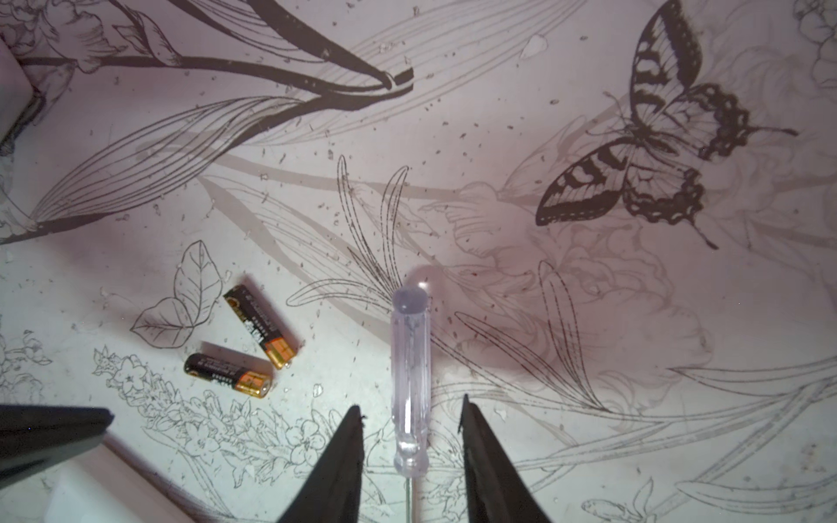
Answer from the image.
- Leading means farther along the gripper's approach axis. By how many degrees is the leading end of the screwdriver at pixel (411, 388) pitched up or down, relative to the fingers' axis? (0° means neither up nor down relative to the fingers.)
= 66 degrees up
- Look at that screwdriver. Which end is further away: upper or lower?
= Lower
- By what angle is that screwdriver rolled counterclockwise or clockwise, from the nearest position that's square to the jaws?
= 1 degree counterclockwise
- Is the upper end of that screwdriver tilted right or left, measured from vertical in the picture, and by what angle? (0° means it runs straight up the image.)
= 1 degree left
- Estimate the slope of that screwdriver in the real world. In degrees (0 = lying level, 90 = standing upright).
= 0 degrees
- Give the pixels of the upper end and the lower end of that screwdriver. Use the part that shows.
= (410, 286) and (412, 522)
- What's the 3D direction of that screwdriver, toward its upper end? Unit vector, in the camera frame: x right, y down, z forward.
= (-0.01, -1.00, -0.07)
